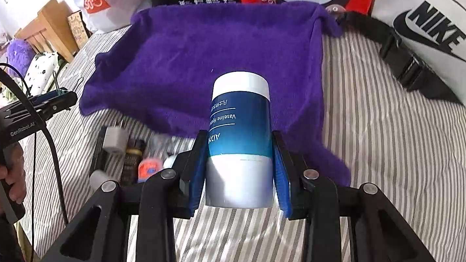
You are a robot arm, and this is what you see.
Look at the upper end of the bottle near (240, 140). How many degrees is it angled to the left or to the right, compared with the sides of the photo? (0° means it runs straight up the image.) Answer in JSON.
{"direction": "right", "degrees": 1}

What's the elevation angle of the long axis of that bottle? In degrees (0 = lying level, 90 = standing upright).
9°.

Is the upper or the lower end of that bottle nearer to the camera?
The lower end.

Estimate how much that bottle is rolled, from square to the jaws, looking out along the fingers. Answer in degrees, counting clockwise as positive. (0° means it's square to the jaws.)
1

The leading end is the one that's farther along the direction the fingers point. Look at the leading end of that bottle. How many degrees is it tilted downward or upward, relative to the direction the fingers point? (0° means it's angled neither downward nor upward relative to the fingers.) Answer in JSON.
{"direction": "up", "degrees": 46}

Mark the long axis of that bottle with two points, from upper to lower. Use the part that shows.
(241, 71) and (239, 208)

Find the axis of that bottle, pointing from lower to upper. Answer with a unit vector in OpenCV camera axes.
(0.02, -0.96, 0.27)

